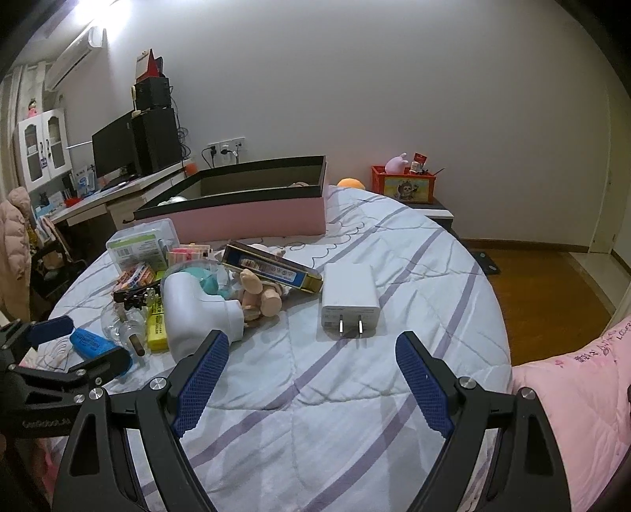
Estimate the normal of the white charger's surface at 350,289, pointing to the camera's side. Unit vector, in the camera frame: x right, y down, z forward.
x=-0.05, y=-0.85, z=-0.53

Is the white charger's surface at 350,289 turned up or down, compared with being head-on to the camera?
Up

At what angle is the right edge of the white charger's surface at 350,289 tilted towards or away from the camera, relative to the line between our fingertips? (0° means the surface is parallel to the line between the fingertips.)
3° towards the camera

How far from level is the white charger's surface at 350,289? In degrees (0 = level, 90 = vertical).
2°

